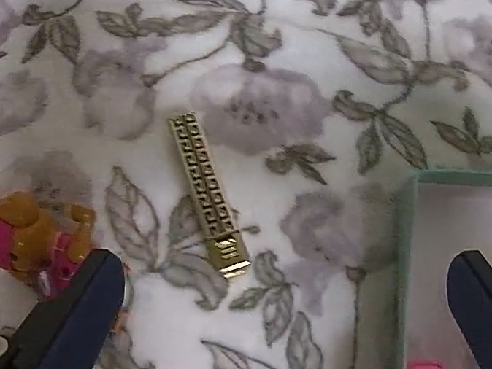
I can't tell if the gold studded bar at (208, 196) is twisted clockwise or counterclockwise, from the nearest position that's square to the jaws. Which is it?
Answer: Counterclockwise.
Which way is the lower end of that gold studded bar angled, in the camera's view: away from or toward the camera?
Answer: Toward.
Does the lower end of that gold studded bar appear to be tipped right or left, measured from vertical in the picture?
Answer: Right.
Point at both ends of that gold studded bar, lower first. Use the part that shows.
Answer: (236, 278) and (182, 113)
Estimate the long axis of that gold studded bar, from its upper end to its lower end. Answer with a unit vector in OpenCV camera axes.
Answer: (0.32, 0.91, -0.27)
